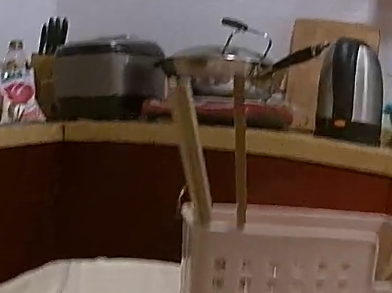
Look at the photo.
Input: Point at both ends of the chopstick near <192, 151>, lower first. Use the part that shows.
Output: <206, 225> and <177, 78>
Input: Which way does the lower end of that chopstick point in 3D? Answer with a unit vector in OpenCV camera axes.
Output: [0.16, 0.88, 0.44]
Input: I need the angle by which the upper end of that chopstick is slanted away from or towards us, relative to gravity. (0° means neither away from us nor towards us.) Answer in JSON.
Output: {"direction": "towards", "degrees": 22}
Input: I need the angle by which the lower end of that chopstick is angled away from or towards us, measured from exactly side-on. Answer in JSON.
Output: {"direction": "away", "degrees": 28}
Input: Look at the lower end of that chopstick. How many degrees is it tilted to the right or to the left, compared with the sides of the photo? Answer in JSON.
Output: {"direction": "right", "degrees": 11}
